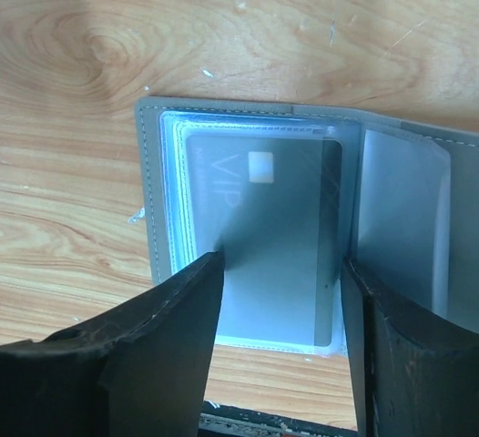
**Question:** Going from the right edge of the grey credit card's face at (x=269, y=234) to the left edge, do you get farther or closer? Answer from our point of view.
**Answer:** Farther

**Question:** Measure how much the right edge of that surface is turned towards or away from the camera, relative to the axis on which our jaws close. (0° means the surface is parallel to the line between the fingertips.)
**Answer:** Towards by 8°

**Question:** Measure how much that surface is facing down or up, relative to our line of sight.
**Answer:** Down by 24°

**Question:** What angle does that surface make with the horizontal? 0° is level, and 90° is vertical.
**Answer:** 2°

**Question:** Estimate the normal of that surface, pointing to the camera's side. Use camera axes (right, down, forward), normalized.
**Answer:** [-0.27, 0.37, -0.89]

